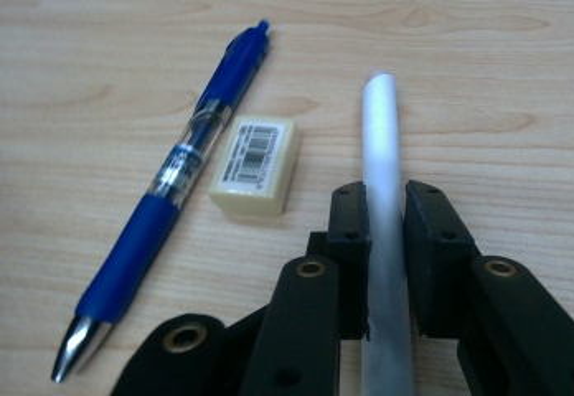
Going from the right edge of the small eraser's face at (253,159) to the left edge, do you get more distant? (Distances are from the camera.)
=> yes
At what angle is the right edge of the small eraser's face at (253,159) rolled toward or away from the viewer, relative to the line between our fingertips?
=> toward by 3°
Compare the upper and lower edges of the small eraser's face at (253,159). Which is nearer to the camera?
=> lower
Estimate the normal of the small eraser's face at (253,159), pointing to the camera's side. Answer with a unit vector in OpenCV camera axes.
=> [-0.20, -0.48, -0.85]
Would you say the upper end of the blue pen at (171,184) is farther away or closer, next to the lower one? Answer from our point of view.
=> farther away
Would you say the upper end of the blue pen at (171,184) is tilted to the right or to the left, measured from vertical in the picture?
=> right
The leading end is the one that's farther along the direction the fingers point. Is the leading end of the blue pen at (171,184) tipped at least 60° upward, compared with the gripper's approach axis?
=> no
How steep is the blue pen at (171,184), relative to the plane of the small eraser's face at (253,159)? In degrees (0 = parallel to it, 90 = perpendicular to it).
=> 1°
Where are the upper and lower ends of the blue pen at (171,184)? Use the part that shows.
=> (264,20) and (60,382)
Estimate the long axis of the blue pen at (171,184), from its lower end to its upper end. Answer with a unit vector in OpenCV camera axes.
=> [0.32, -0.85, 0.42]
